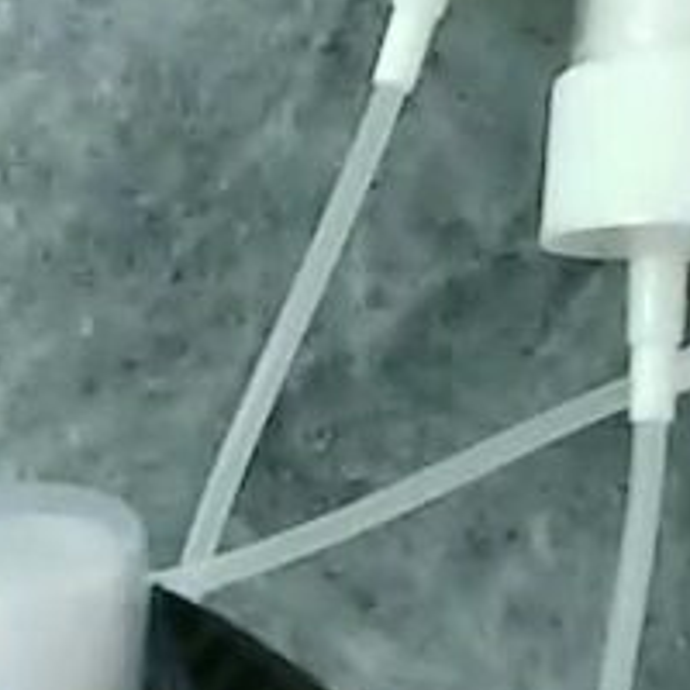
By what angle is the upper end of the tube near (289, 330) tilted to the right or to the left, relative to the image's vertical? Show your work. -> Ends: upper (397, 87); lower (186, 561)
Result: 24° to the right
